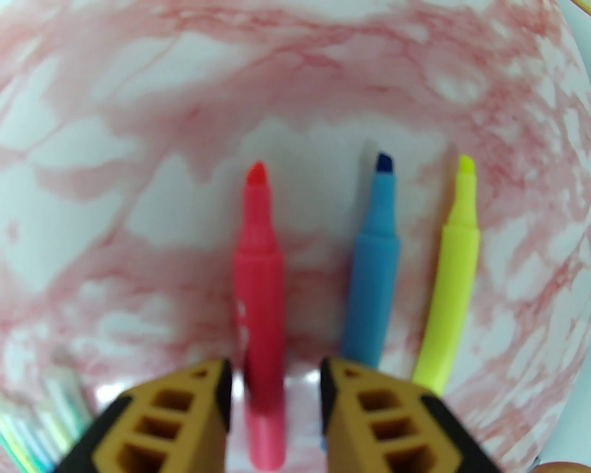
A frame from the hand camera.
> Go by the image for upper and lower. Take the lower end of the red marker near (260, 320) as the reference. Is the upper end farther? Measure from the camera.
no
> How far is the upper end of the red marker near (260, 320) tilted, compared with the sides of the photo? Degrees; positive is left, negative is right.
2
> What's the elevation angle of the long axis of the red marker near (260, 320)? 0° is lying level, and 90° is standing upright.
3°
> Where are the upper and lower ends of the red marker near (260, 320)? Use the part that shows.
(256, 161) and (269, 471)
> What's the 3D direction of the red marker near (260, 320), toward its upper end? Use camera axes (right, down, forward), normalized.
(-0.02, -1.00, -0.09)
